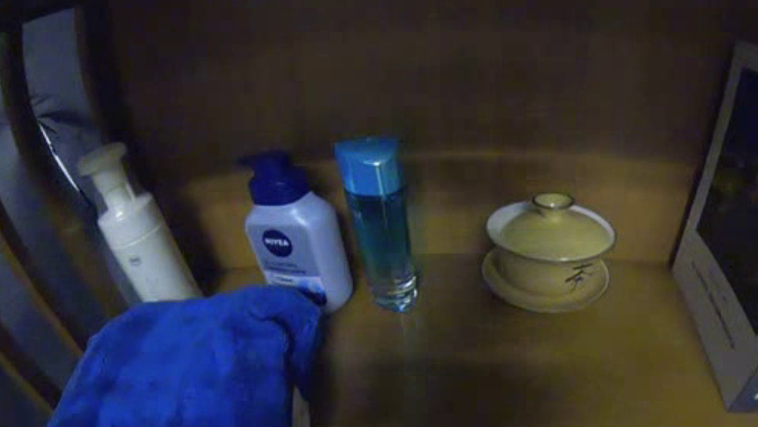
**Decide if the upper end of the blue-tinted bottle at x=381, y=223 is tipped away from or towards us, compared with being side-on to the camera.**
Towards.

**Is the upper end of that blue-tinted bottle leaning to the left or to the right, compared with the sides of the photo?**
Left.

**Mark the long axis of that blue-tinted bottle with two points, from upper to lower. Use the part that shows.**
x=366, y=137 and x=398, y=311

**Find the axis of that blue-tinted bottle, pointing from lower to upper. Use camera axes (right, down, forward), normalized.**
[-0.15, -0.84, -0.52]

